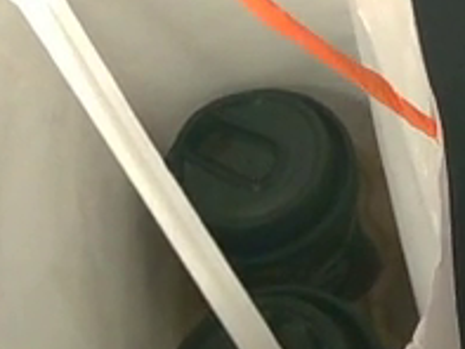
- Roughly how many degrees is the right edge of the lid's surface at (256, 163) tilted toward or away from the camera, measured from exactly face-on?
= 22 degrees toward
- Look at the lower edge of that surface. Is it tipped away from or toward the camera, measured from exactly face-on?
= Toward
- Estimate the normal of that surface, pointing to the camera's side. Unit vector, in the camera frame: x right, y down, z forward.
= (-0.34, -0.49, -0.81)
